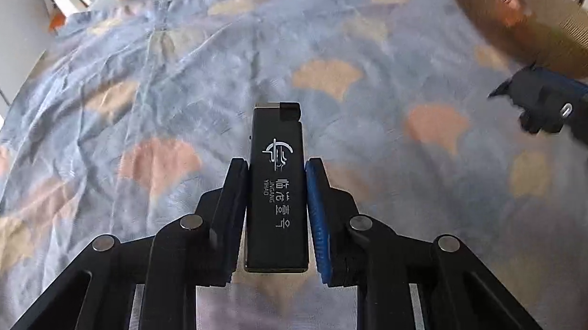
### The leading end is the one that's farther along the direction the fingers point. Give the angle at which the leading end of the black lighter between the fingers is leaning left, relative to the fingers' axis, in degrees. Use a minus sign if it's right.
0

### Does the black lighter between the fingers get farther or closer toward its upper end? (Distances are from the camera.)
farther

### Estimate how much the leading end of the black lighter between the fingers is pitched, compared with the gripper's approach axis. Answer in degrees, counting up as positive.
29

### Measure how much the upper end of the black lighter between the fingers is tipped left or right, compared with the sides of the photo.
1° left

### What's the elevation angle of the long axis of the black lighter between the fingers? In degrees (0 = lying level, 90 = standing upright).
1°

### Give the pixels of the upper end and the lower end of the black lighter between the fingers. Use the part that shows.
[276, 103] and [278, 272]

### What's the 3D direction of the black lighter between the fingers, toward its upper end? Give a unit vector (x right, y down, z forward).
(-0.05, -0.85, 0.52)

